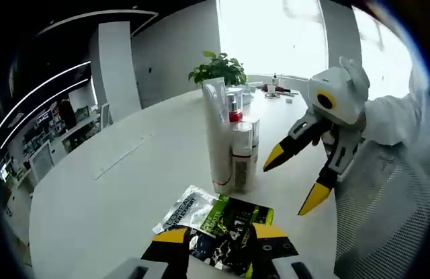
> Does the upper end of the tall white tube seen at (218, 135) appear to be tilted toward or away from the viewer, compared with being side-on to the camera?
toward
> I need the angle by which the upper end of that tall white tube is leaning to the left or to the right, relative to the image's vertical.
5 deg left
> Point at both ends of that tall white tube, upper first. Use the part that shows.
(213, 78) and (223, 194)
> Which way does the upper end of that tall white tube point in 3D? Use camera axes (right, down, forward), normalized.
x=-0.10, y=-0.89, z=-0.45
